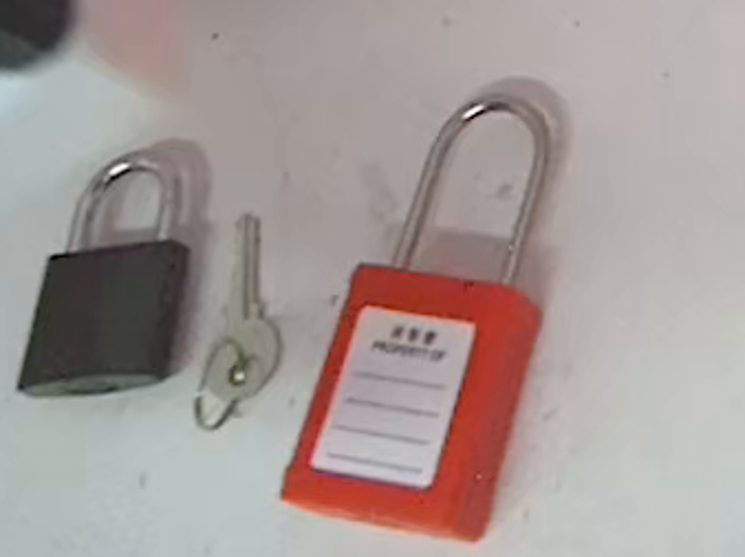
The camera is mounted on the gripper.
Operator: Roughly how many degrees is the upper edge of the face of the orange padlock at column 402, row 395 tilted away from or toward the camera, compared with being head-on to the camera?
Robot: away from the camera by 14 degrees
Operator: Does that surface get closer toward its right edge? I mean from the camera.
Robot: yes
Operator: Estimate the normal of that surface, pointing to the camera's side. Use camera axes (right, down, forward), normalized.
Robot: x=-0.40, y=-0.28, z=-0.87
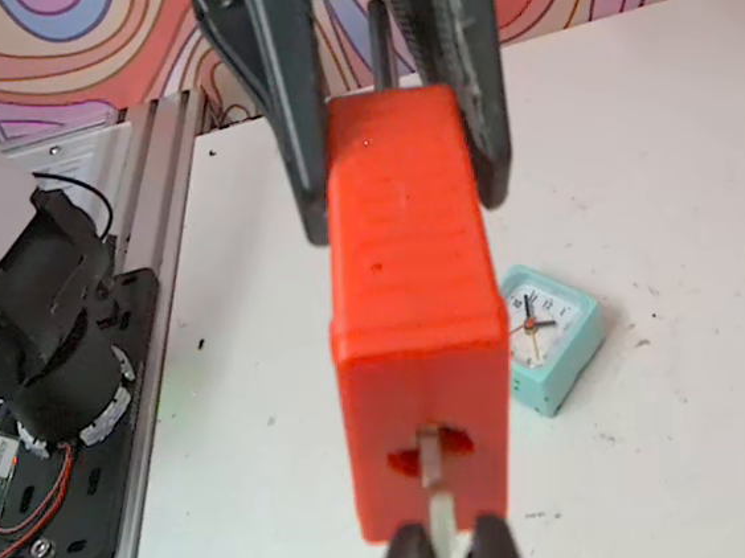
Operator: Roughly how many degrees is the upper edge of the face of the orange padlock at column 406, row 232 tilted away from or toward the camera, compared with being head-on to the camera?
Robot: away from the camera by 43 degrees
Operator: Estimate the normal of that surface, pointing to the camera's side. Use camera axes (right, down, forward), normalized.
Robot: x=-0.12, y=-0.64, z=-0.76
